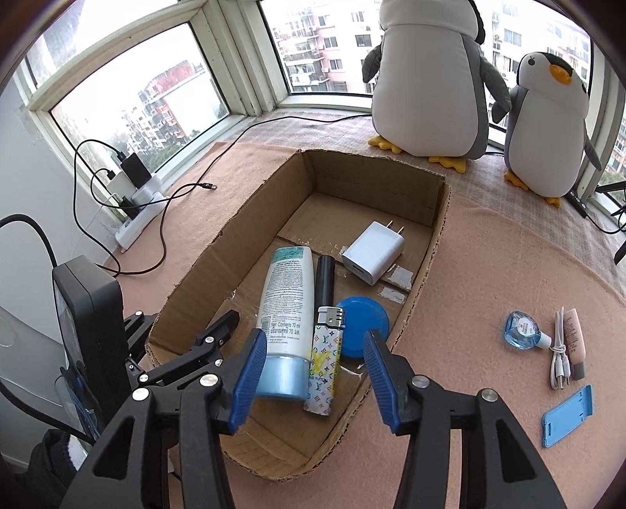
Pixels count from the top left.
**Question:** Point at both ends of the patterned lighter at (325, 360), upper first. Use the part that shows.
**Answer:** (332, 306) and (317, 414)

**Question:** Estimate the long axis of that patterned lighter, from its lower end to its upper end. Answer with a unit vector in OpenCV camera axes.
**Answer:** [0.14, -0.89, 0.44]

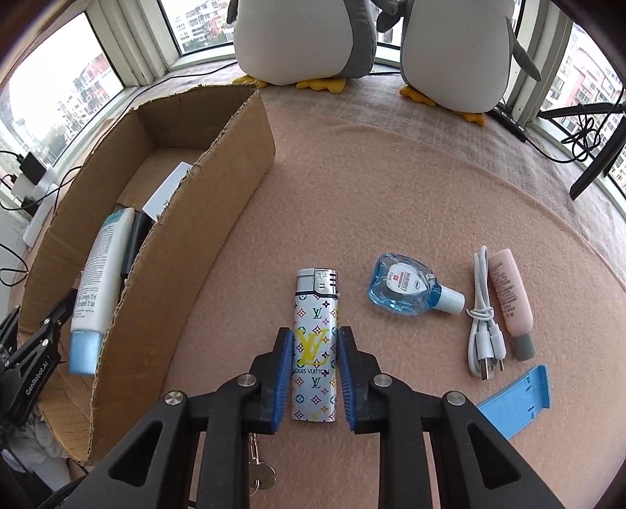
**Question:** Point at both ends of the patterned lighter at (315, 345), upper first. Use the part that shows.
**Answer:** (316, 268) and (314, 421)

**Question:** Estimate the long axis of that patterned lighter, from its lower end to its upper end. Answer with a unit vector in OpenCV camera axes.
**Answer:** [0.01, -0.93, 0.38]

